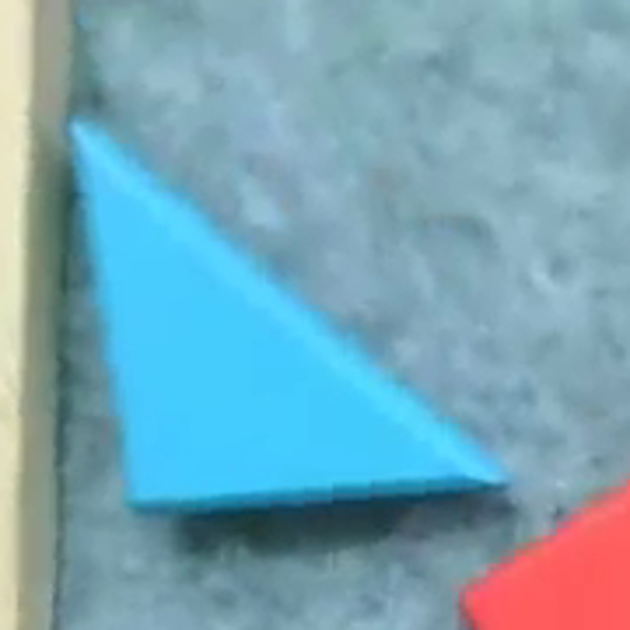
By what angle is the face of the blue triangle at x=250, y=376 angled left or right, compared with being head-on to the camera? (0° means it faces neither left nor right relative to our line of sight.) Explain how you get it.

Normal (right, down, forward): x=-0.24, y=-0.07, z=-0.97
Result: 16 degrees left

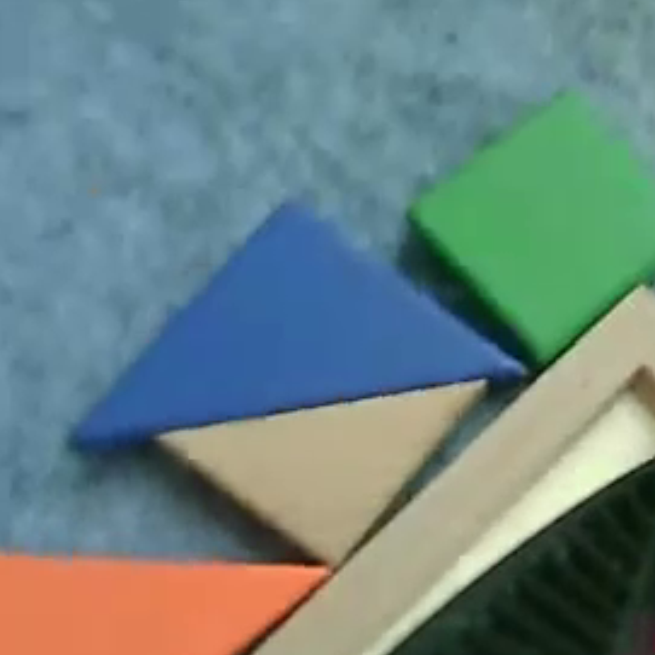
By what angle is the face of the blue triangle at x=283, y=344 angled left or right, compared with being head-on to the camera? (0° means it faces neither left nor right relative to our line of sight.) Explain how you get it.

Normal (right, down, forward): x=-0.23, y=-0.26, z=-0.94
Result: 16 degrees left

